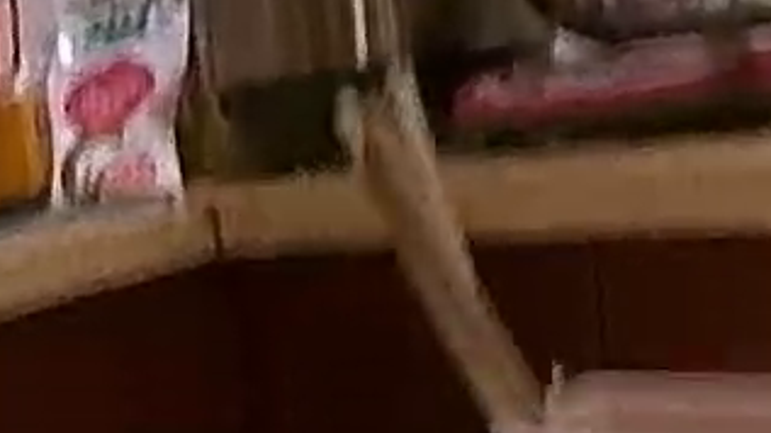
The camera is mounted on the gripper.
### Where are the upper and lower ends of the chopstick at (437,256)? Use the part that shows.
(361,81) and (519,429)

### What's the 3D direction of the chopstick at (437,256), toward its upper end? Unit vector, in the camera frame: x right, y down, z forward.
[-0.43, -0.90, -0.05]

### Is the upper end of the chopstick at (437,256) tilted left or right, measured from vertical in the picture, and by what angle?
Left by 24 degrees.

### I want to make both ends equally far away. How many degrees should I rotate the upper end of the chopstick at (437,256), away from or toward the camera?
Turn it away from the camera by 5 degrees.

